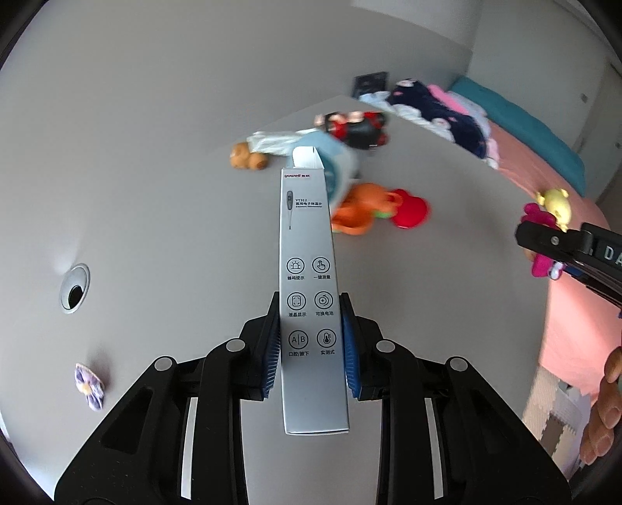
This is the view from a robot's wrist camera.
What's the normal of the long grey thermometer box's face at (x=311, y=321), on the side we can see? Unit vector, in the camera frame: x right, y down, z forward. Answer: [0.03, -0.46, -0.89]
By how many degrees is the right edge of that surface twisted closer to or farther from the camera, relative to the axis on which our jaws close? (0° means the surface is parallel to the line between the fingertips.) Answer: 1 degree farther
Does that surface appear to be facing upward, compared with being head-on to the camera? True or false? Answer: True
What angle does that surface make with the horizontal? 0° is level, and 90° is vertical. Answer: 6 degrees
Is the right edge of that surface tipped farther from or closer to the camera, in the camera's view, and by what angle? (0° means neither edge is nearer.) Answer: 2 degrees farther
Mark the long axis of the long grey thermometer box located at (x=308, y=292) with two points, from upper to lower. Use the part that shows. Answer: (x=302, y=147) and (x=315, y=434)
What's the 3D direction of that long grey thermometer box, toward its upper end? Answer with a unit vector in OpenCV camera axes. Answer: [-0.04, -0.89, 0.45]
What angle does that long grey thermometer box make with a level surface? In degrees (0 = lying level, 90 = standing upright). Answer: 6 degrees
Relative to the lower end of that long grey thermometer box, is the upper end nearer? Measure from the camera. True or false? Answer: False
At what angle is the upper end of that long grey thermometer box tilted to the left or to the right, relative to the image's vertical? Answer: 3 degrees left
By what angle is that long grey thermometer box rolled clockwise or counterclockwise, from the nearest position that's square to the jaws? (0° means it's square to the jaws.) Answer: 4 degrees CCW
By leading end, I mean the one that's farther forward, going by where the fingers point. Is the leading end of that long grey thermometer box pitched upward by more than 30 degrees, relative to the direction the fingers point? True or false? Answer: True
